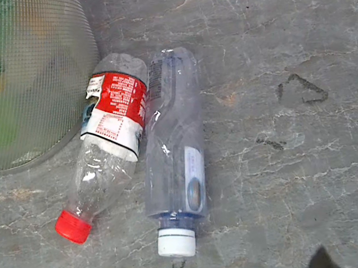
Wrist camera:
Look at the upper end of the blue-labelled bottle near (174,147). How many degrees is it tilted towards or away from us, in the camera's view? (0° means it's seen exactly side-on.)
15° away

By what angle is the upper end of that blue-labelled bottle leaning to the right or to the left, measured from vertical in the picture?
1° left

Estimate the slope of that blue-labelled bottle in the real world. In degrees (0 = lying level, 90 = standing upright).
3°

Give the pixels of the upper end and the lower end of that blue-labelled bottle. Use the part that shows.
(173,48) and (175,256)

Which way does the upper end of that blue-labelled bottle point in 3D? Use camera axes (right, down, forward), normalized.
(-0.01, -0.96, 0.28)

